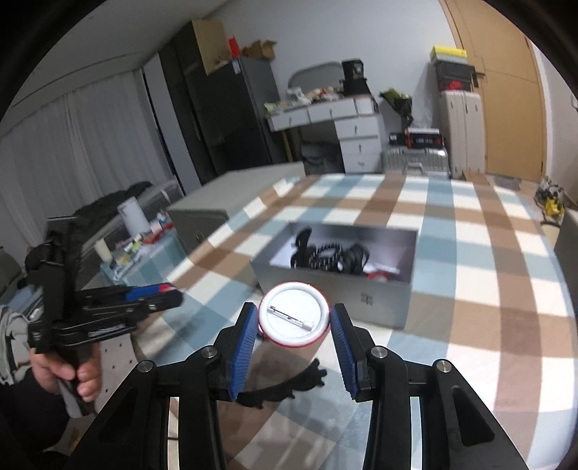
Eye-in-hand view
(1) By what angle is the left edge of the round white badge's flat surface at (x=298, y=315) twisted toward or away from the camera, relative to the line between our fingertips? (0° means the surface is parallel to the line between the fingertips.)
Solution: 3° toward the camera
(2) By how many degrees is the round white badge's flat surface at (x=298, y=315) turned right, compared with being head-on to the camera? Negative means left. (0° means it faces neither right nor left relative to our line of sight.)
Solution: 4
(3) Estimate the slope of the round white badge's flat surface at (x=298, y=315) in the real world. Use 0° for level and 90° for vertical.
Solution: 25°
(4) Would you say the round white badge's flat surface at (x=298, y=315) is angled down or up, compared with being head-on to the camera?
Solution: up
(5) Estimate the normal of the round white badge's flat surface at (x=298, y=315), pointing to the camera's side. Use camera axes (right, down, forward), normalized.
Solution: x=0.03, y=-0.66, z=-0.75
